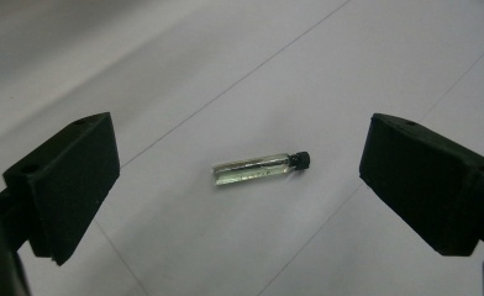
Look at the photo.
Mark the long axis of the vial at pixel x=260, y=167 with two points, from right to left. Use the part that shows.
x=309, y=159 and x=213, y=175
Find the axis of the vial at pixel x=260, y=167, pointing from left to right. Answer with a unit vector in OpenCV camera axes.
x=0.97, y=-0.16, z=0.16
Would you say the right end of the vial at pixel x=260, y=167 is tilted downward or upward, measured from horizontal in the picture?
Upward
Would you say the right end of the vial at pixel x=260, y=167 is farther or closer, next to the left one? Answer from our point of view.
Farther
